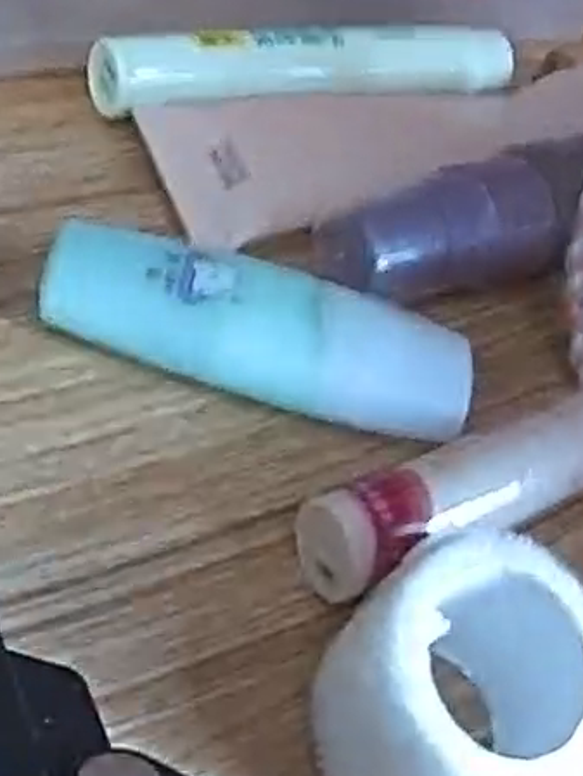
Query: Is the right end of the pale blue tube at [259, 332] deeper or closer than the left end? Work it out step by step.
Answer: Ends: right [471, 402]; left [44, 265]
Axis, left to right (right, down, forward): (0.93, 0.29, 0.23)
Result: Deeper
